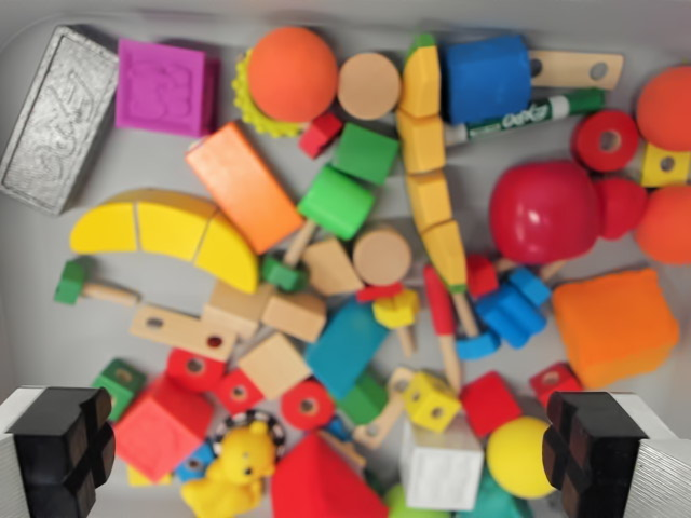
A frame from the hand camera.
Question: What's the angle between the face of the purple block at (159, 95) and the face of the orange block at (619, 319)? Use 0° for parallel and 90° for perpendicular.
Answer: 36 deg.

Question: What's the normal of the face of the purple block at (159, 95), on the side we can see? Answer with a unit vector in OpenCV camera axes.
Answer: x=0.06, y=0.26, z=-0.96

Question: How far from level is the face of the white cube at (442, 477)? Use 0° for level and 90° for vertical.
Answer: 2 deg.

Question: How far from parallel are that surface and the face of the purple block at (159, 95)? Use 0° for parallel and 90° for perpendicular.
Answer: 1 deg.

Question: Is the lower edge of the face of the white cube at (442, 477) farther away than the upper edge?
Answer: Yes.

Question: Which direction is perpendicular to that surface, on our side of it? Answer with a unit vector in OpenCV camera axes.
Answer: x=0.05, y=0.25, z=-0.97

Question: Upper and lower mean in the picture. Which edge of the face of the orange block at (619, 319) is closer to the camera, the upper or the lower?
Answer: Lower.

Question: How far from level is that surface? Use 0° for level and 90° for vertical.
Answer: 35 deg.

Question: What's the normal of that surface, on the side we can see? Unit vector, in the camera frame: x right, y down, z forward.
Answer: x=0.06, y=-0.36, z=-0.93

